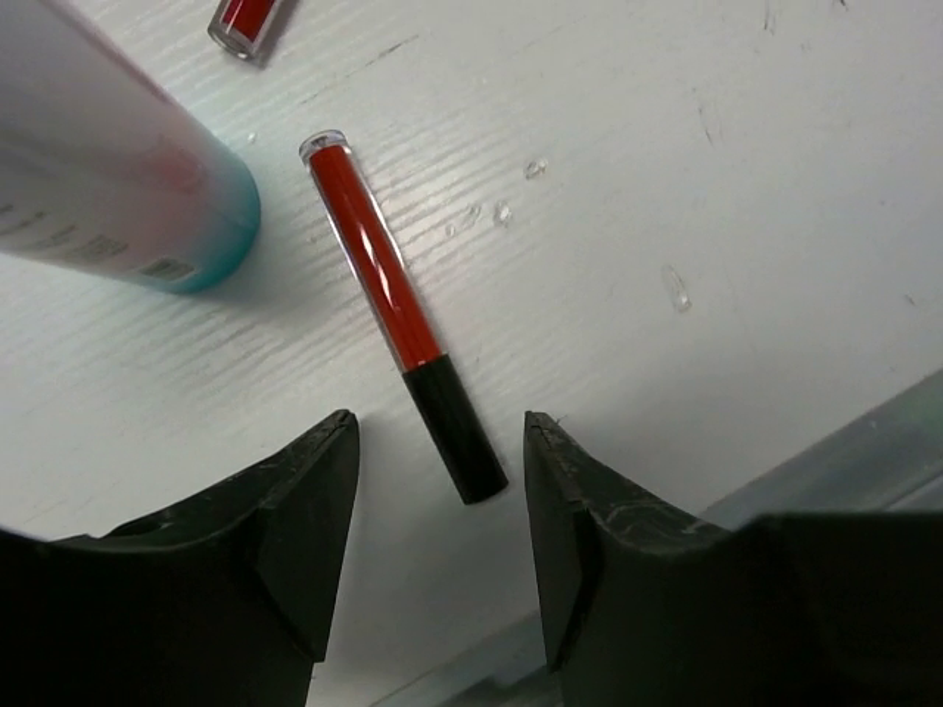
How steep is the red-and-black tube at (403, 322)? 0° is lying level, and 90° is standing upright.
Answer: 0 degrees
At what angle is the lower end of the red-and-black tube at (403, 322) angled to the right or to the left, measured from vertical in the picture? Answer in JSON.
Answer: {"direction": "right", "degrees": 25}
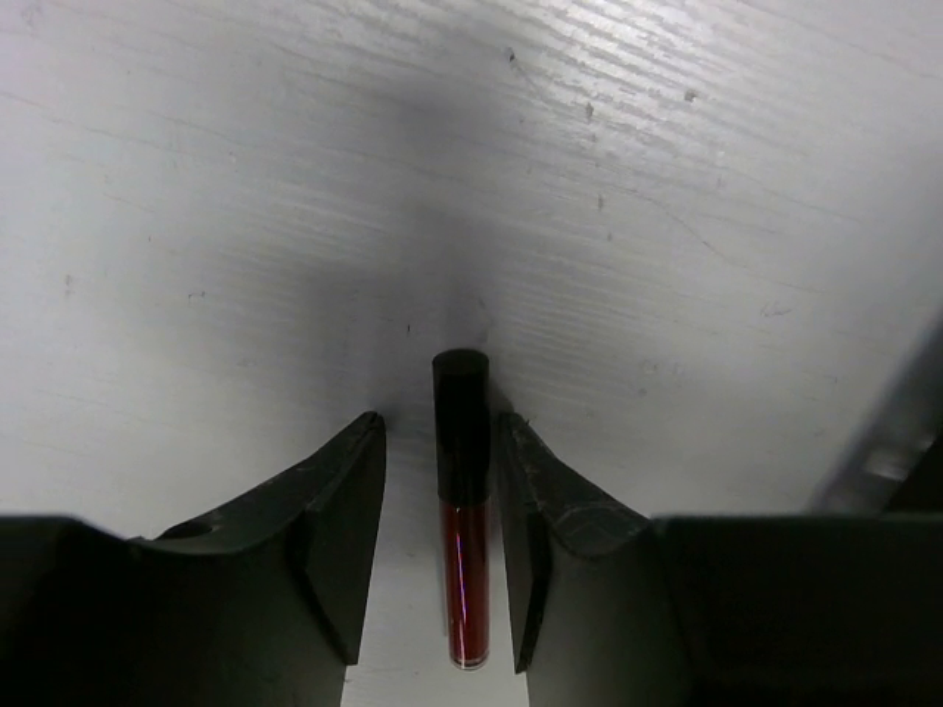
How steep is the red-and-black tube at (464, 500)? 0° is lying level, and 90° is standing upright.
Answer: 0 degrees
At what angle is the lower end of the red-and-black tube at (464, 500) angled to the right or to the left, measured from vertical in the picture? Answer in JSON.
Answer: {"direction": "right", "degrees": 3}
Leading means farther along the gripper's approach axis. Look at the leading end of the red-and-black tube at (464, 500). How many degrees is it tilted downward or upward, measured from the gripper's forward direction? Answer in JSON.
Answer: {"direction": "up", "degrees": 66}
